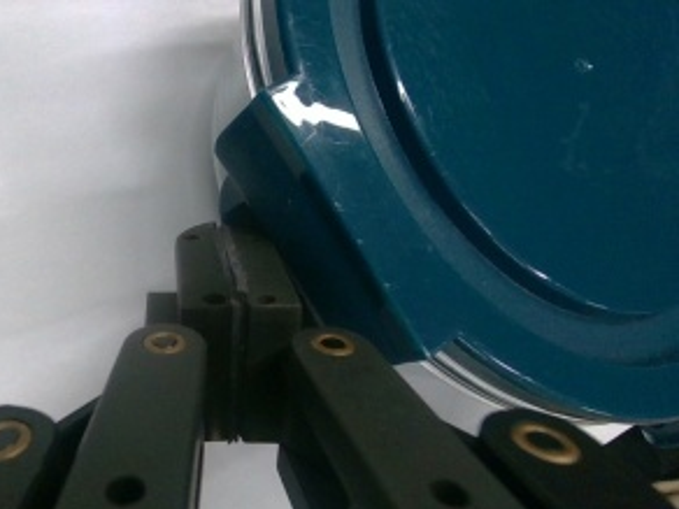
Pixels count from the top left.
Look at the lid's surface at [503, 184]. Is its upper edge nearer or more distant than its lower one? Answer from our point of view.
more distant
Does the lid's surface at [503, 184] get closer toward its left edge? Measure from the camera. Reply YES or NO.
YES
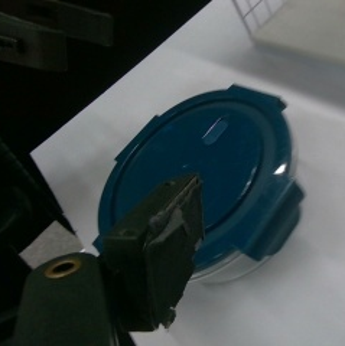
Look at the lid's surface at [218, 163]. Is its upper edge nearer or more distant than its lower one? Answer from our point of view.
more distant
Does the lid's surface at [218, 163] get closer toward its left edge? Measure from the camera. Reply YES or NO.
NO
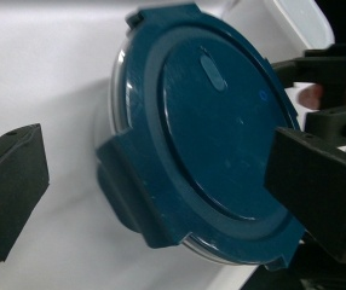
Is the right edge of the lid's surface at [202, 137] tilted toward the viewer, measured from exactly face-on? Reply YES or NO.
NO
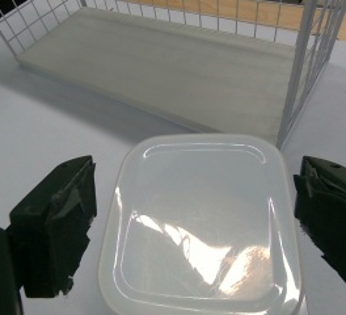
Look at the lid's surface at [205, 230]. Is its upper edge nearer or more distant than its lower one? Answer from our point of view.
more distant
